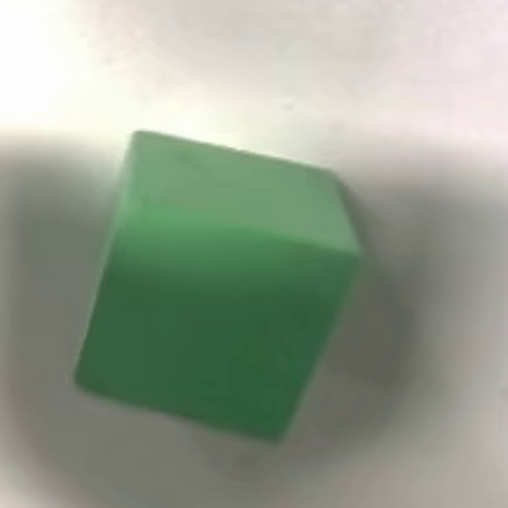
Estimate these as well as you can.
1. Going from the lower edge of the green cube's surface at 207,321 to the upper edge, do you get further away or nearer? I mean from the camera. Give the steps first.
Normal (right, down, forward): x=0.07, y=0.41, z=-0.91
Result: Nearer
